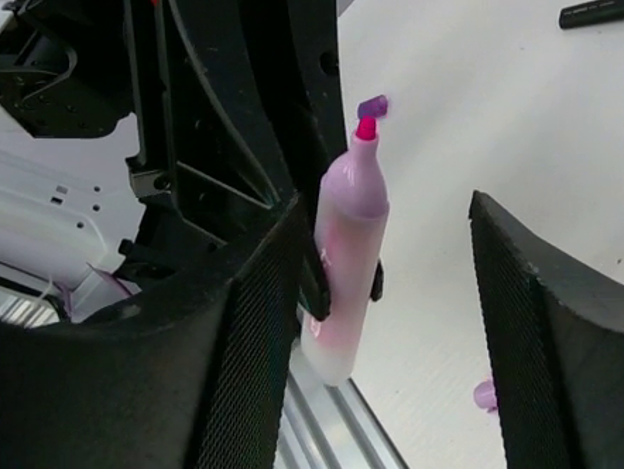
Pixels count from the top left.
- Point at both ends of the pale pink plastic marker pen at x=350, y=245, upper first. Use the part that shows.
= x=365, y=117 and x=335, y=385
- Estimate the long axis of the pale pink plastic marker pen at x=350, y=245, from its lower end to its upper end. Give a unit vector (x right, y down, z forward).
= x=0.05, y=-0.78, z=-0.62
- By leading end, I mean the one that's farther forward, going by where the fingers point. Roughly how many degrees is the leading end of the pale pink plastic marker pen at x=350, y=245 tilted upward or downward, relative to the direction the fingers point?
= Up by 68°.
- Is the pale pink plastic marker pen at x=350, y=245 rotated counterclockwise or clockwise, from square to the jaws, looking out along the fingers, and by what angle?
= CW by 8°.
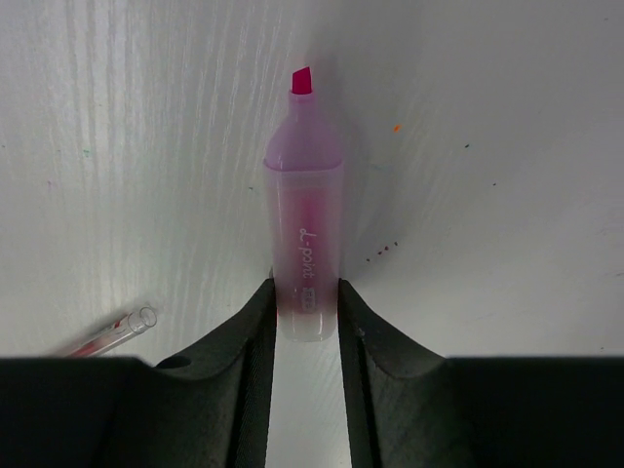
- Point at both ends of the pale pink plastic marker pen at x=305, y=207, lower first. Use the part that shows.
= x=311, y=341 and x=299, y=68
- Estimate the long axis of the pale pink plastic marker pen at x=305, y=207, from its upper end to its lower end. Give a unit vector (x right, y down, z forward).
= x=0.03, y=0.86, z=0.51
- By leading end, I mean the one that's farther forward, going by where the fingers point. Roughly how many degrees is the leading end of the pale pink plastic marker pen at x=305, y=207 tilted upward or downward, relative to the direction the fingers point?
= Up by 72°.
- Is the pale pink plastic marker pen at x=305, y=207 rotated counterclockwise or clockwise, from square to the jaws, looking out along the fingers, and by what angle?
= CCW by 2°.
